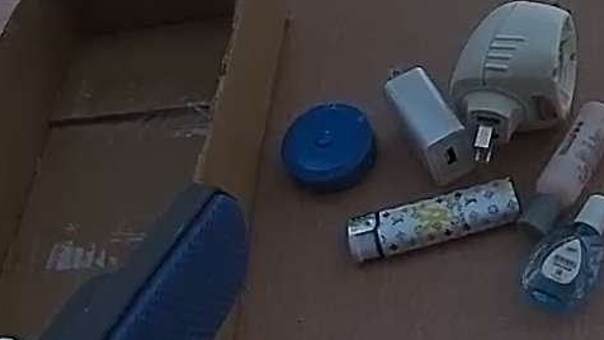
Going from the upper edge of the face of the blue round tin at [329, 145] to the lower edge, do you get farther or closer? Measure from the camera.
Closer

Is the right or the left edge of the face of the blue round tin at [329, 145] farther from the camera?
The left edge

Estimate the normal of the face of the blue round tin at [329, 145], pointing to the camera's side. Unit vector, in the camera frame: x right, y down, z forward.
x=-0.30, y=-0.54, z=-0.78

